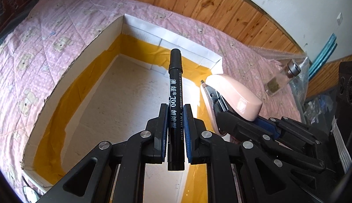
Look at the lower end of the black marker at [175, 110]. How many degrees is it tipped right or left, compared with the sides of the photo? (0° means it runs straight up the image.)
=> 1 degree right
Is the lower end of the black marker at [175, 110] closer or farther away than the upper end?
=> closer
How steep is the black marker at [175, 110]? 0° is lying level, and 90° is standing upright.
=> 2 degrees
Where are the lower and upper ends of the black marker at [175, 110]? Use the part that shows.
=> [176, 170] and [175, 48]
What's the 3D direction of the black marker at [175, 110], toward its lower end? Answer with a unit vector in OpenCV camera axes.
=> [0.01, 0.91, -0.42]
